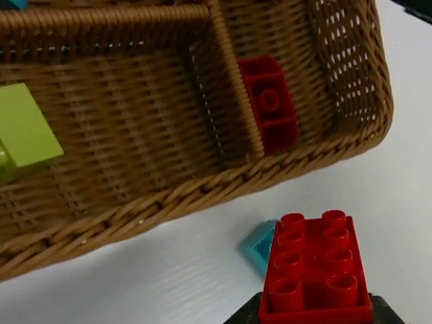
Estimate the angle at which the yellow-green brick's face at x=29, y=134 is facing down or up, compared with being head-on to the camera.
13 degrees up
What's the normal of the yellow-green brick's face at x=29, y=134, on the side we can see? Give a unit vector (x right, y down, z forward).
(0.44, -0.17, -0.88)
